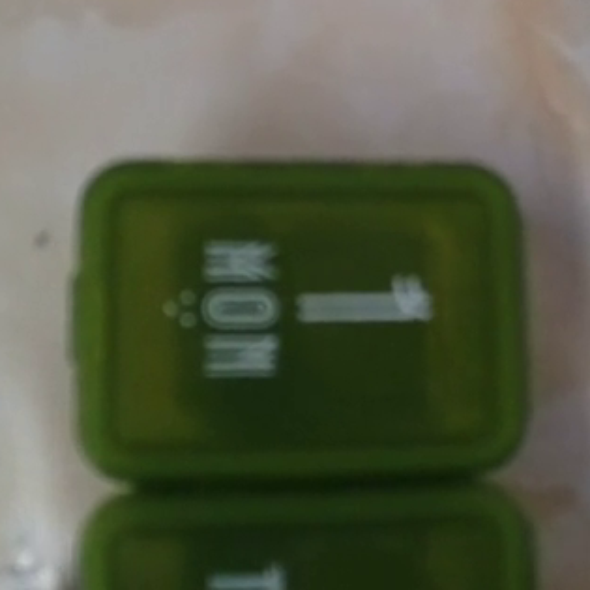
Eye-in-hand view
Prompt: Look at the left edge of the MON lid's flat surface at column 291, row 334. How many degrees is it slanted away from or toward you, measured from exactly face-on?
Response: 4 degrees toward

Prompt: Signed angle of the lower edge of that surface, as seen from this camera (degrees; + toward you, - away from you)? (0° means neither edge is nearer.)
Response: 1

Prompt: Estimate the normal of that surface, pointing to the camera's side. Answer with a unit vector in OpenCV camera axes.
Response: (0.08, -0.05, -1.00)

